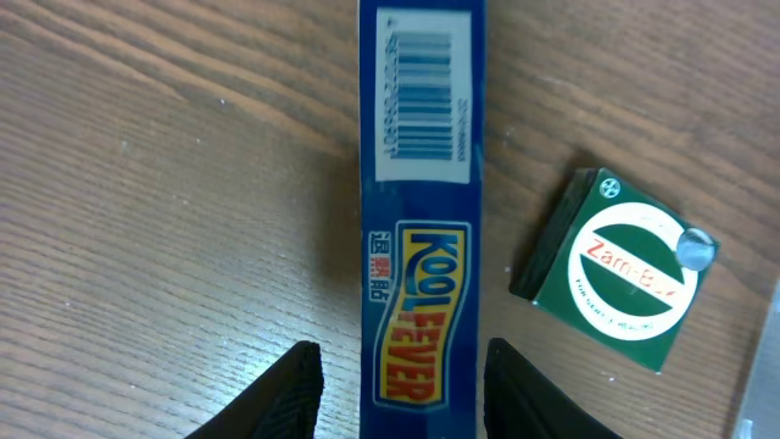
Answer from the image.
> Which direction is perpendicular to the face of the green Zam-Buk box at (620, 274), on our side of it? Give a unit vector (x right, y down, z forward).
[0.07, -0.04, -1.00]
